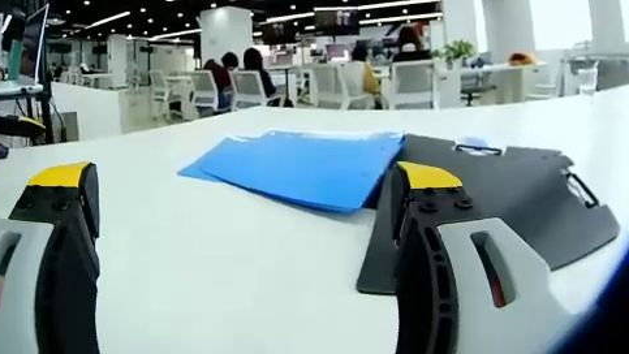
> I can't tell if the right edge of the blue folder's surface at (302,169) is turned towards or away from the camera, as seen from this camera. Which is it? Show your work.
Normal (right, down, forward): (-0.13, -0.86, -0.50)
Result: towards the camera
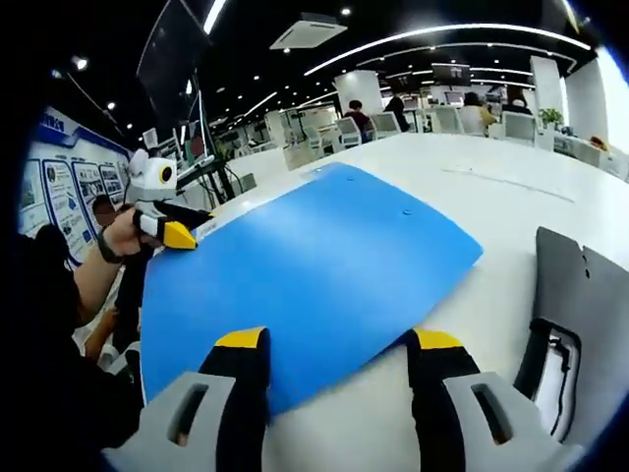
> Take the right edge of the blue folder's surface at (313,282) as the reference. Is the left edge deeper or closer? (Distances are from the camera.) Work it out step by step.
Normal (right, down, forward): (-0.22, -0.75, -0.62)
Result: deeper
